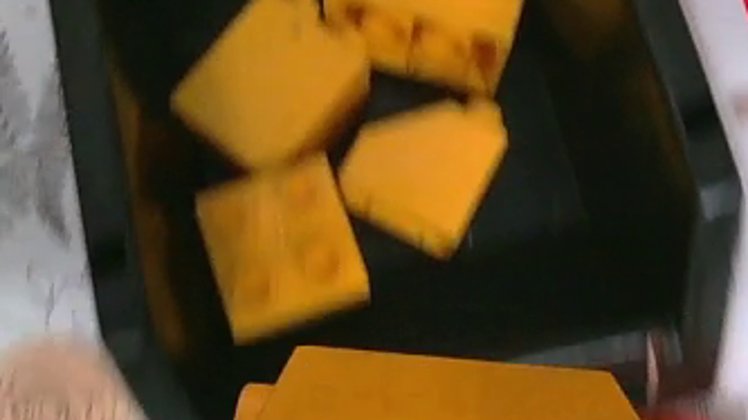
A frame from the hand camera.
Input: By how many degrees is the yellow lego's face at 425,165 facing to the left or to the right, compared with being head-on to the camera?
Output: 4° right
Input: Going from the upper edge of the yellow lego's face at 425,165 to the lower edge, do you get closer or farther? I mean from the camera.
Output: closer
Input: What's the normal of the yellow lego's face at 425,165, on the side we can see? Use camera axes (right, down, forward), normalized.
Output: (0.00, -0.13, -0.99)
